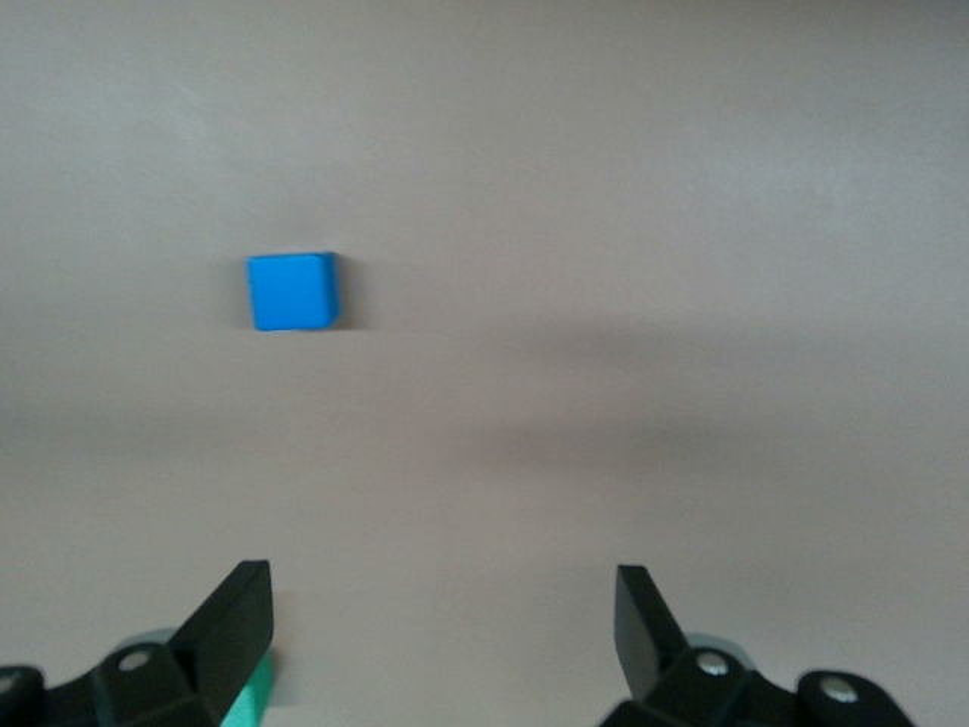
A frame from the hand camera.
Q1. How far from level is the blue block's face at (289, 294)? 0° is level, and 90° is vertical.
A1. 1°

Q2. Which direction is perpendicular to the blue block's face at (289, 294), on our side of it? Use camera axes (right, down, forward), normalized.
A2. (0.10, 0.22, -0.97)

